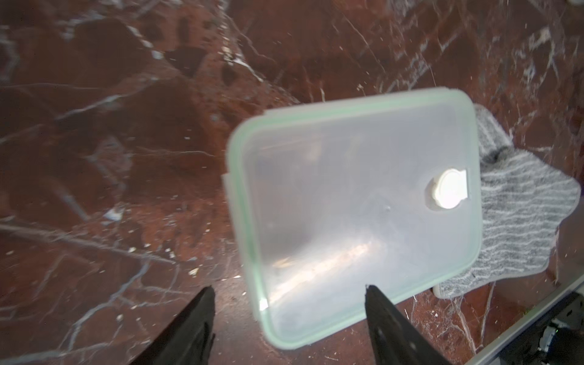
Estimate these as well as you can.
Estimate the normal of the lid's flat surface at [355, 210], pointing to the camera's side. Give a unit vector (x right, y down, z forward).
[0.29, 0.06, -0.95]
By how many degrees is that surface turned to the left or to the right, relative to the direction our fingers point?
Right by 18°.
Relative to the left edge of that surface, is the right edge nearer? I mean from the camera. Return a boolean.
False
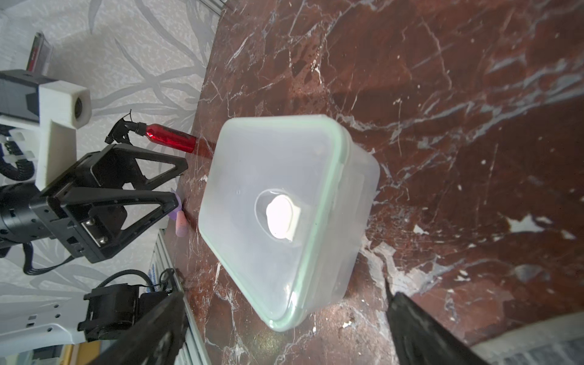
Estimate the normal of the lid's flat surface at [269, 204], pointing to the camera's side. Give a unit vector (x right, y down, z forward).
[-0.71, -0.20, -0.68]
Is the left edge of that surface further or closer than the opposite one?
Further.
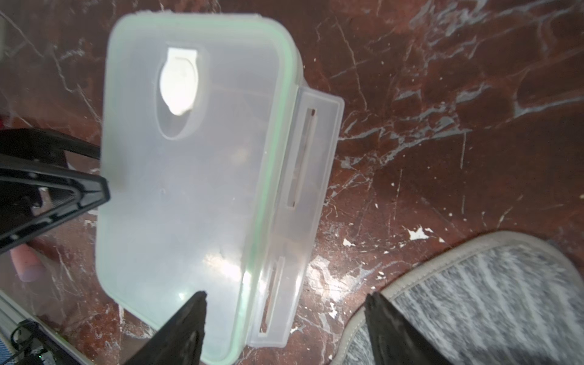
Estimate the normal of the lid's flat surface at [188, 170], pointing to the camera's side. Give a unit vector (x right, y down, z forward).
[-0.28, 0.08, -0.96]
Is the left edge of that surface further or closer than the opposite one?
Further.
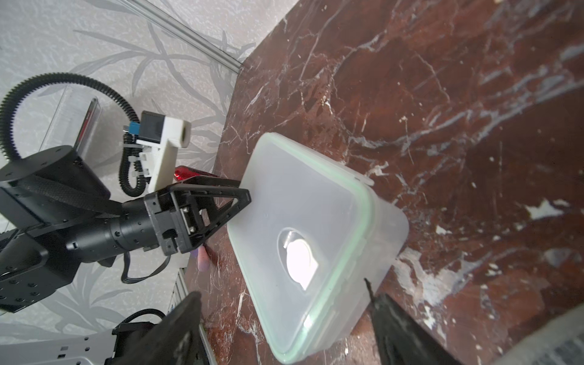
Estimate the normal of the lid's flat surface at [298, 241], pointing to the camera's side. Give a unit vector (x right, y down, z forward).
[-0.77, -0.26, -0.58]
